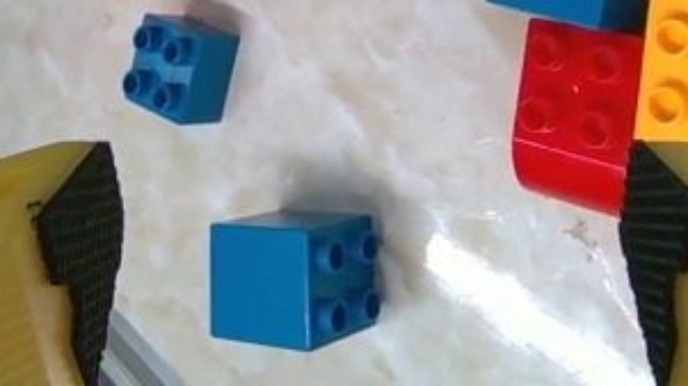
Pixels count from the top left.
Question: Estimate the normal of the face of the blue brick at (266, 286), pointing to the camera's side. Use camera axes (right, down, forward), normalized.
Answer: (-0.60, 0.10, -0.79)

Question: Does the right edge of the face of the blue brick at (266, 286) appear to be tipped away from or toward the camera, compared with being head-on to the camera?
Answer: Toward the camera.

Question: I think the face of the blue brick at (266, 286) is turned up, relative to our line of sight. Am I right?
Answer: No.

